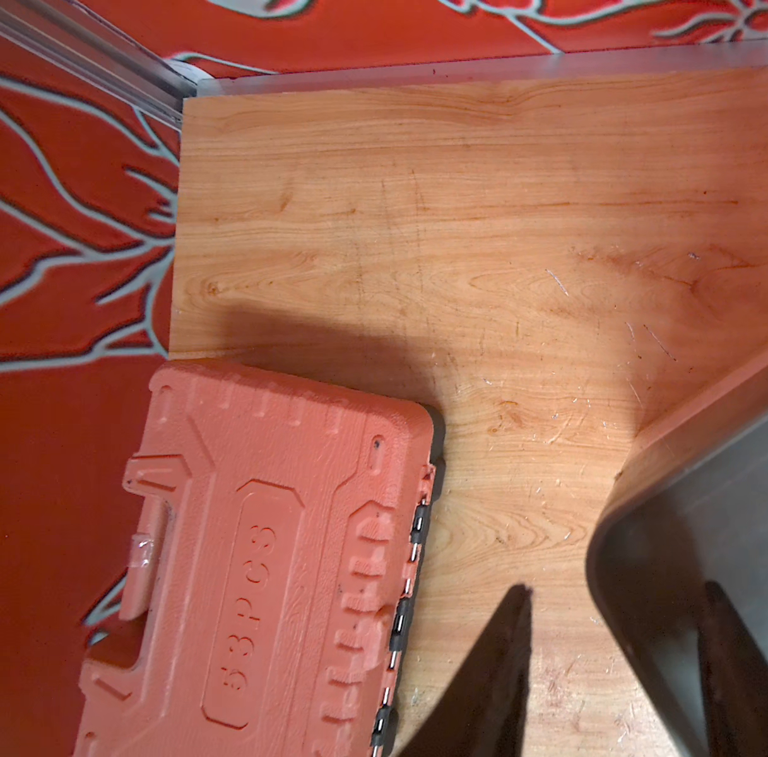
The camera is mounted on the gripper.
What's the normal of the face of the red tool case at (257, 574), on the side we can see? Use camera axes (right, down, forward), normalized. (-0.55, -0.02, -0.84)
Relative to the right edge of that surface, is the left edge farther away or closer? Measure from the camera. Farther away.
